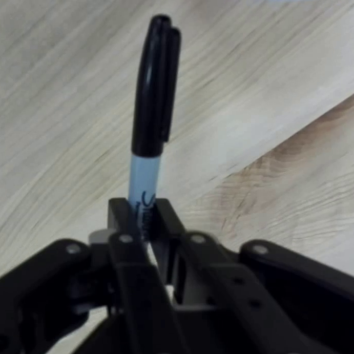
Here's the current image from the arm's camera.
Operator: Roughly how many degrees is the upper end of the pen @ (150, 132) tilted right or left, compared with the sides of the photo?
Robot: 8° right
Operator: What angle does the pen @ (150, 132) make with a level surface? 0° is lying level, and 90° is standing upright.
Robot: 2°
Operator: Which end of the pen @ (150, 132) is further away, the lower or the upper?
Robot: Lower
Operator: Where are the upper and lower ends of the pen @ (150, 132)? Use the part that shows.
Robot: (167, 15) and (136, 239)
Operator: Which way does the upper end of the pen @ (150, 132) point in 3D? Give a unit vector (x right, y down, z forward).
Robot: [0.15, -0.90, -0.40]
